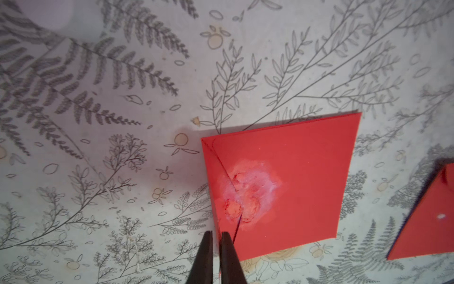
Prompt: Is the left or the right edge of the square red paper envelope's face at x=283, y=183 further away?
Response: The right edge

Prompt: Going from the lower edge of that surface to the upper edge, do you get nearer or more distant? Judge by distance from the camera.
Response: Nearer

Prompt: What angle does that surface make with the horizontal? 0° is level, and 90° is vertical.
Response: 1°

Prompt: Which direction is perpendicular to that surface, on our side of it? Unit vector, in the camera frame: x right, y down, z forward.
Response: (0.16, 0.33, -0.93)

